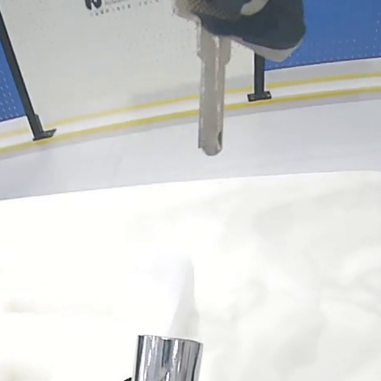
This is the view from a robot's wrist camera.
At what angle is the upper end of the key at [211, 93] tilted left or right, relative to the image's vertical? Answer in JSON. {"direction": "right", "degrees": 2}
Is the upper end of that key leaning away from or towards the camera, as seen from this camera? Away.
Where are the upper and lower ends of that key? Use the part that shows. [214, 24] and [209, 155]
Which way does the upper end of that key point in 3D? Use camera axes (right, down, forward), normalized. x=0.02, y=-0.95, z=0.31
